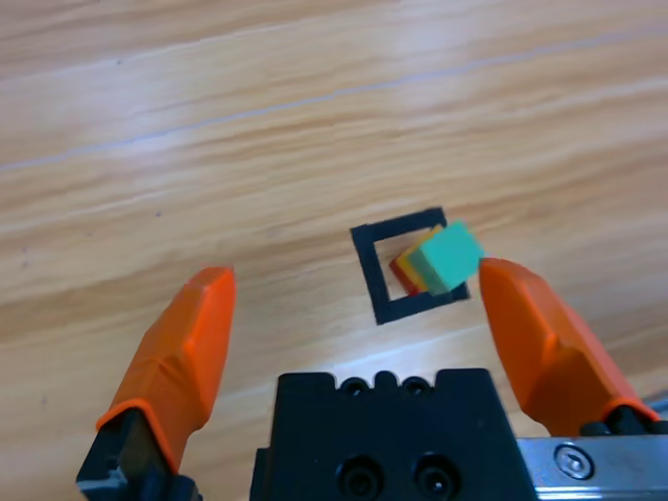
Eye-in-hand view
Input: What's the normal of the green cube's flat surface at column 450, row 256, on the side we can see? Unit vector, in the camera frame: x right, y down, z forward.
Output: [0.07, -0.17, -0.98]
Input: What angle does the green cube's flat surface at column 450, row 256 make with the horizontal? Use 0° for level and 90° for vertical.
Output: 2 degrees
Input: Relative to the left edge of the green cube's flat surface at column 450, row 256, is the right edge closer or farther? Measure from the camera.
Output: farther
